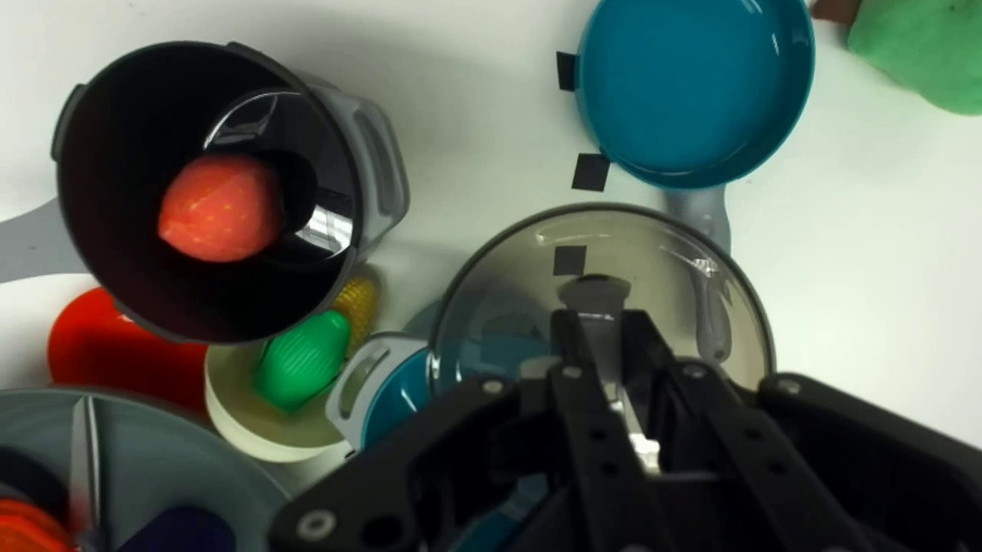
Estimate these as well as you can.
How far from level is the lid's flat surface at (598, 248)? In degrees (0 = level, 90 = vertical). 12 deg
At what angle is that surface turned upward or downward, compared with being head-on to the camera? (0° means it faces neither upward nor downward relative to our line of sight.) 3 deg downward
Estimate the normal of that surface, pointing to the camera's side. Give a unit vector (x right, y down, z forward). (-0.07, 0.10, -0.99)
